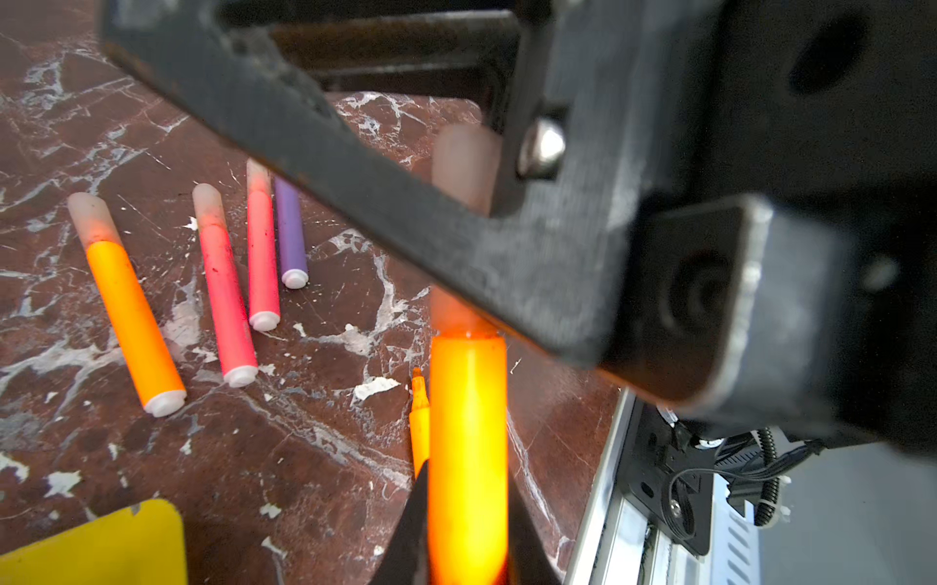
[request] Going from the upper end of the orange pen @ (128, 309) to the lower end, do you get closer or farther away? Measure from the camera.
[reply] closer
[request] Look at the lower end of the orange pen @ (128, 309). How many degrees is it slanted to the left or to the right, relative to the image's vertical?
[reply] right by 22 deg
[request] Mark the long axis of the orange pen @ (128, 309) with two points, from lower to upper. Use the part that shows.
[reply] (169, 414) and (81, 192)
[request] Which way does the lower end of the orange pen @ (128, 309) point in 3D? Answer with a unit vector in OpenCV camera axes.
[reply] x=0.60, y=0.76, z=-0.25
